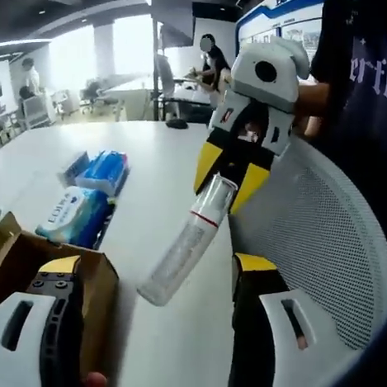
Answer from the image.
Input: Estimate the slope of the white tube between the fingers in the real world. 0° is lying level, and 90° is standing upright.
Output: 27°
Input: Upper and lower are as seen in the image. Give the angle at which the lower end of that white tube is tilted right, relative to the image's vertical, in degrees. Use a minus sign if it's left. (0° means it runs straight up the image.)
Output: -32
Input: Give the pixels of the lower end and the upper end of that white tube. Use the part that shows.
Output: [149, 302] and [227, 179]
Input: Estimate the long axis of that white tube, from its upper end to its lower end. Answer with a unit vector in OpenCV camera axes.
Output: x=-0.49, y=0.81, z=-0.33
